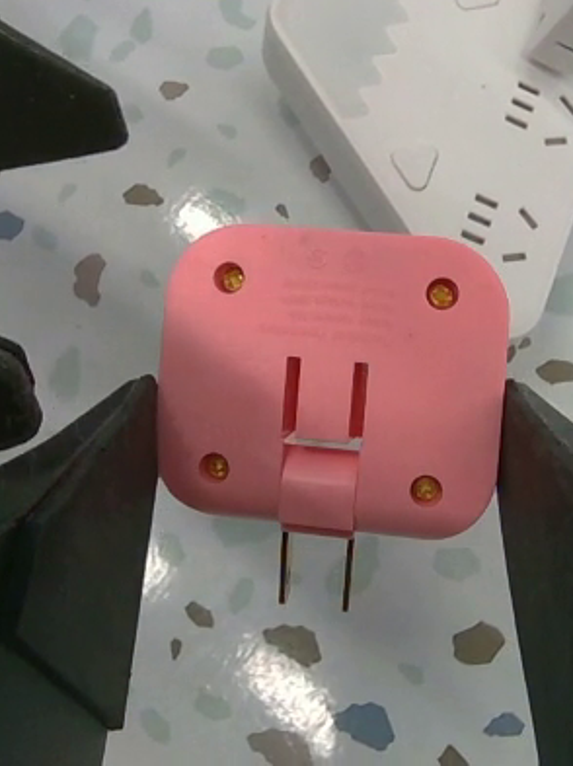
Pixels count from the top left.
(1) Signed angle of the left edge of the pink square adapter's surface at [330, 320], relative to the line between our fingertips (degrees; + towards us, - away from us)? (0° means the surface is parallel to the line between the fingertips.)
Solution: -7
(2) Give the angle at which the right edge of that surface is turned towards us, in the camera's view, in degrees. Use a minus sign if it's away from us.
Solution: 8
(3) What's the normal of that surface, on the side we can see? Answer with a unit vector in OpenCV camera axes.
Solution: [-0.19, 0.05, -0.98]
